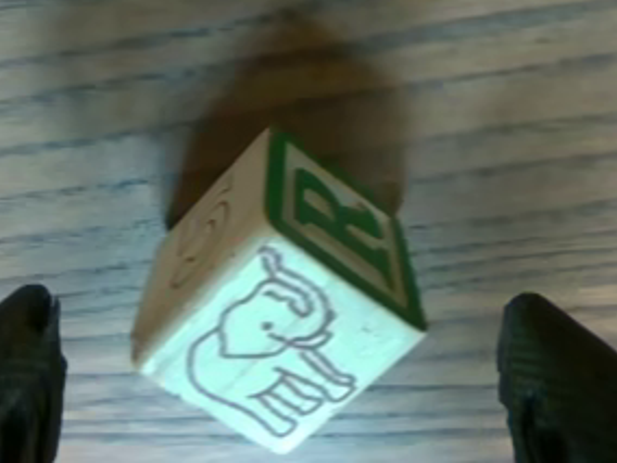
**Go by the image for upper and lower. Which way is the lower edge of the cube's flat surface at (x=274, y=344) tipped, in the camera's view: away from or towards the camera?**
away

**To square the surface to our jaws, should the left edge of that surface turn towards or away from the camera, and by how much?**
turn it away from the camera by 2 deg

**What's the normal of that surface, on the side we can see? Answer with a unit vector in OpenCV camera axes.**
(0.04, 0.53, -0.84)

